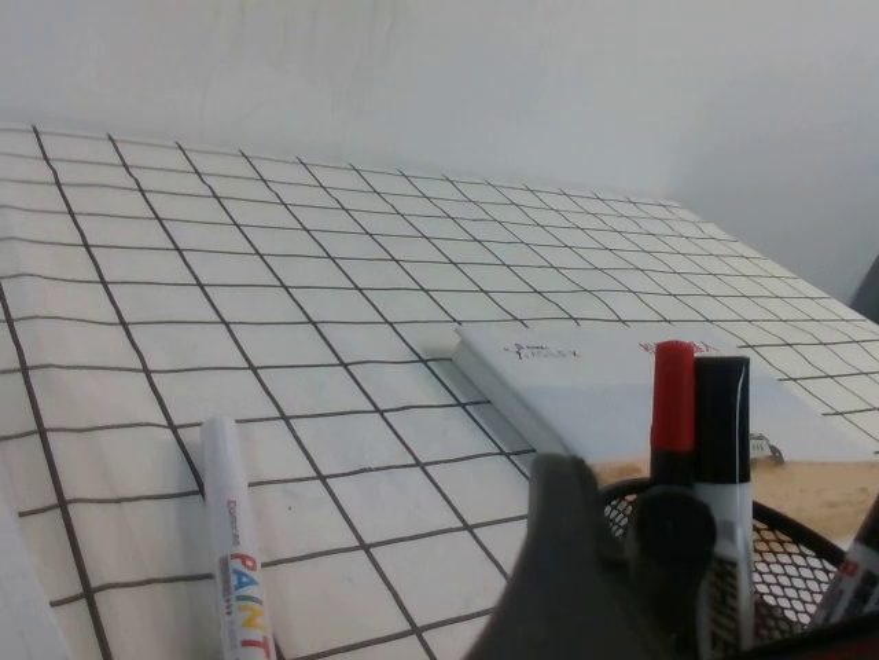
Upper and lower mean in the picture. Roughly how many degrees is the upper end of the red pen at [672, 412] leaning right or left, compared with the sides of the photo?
0 deg
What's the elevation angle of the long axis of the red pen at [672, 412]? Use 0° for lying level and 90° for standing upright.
59 deg
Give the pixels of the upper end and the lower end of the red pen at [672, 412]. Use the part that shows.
[673, 341] and [672, 484]
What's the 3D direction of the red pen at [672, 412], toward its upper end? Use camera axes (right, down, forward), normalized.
(0.00, -1.00, -0.01)
